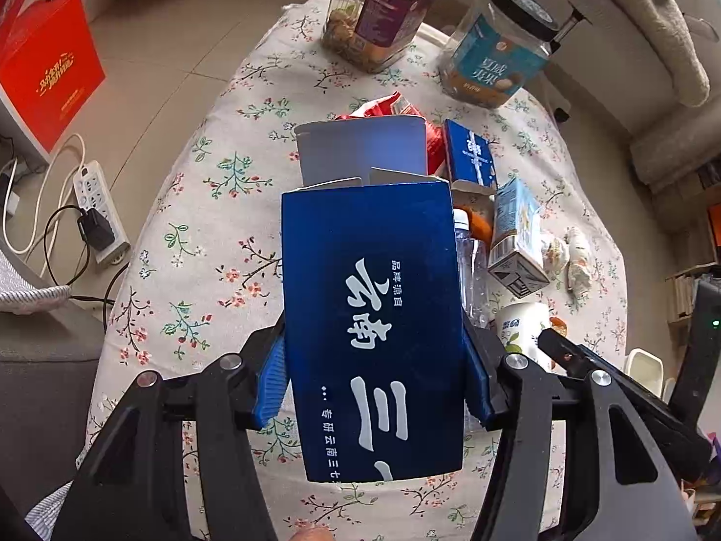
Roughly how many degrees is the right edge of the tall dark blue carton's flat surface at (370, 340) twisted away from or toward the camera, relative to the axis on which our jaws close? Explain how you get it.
Normal (right, down, forward): [-0.05, -0.03, -1.00]
Line between the fingertips: [1.00, 0.01, -0.03]
Result: toward the camera by 1 degree
